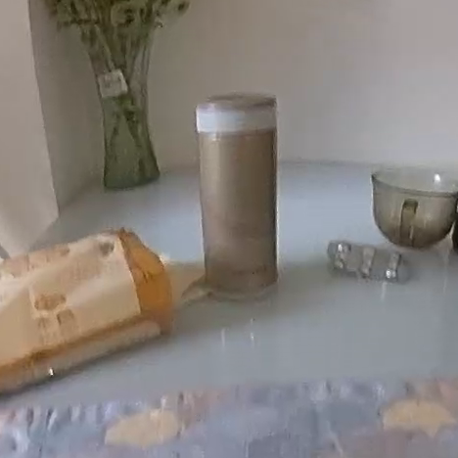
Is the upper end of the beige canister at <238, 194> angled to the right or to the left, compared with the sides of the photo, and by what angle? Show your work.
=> Ends: upper <235, 94>; lower <242, 296>
Result: 2 deg left
